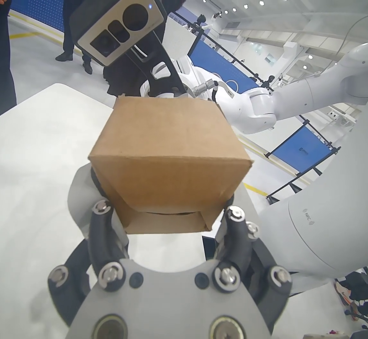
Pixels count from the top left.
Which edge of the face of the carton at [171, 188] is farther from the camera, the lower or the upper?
the lower edge
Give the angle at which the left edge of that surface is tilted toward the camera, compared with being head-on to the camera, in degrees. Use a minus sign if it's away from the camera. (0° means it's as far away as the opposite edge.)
3
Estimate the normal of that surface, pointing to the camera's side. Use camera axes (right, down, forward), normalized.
(0.08, 0.72, -0.69)
